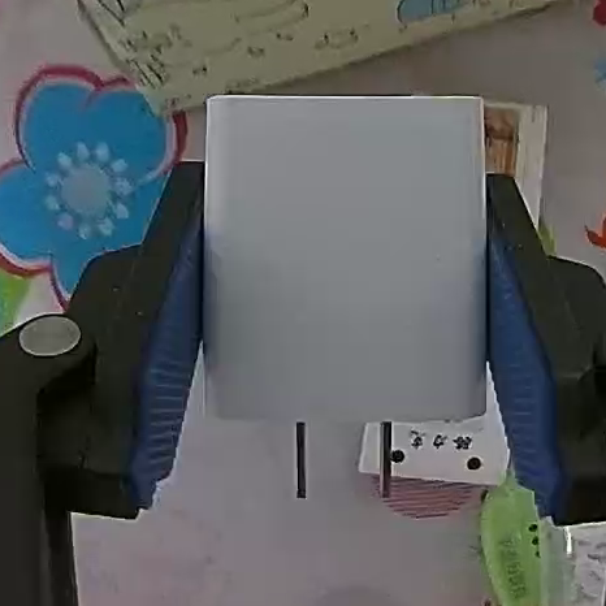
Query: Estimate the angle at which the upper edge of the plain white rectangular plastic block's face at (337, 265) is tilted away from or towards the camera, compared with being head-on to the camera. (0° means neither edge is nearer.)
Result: Towards by 4 degrees.
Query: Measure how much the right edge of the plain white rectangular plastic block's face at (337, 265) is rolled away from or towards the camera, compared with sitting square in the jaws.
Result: 0 degrees.
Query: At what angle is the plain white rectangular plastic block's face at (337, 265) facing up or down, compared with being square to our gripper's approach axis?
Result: Up by 32 degrees.
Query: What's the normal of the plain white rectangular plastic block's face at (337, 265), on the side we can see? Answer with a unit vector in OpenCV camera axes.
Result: x=-0.02, y=0.11, z=-0.99
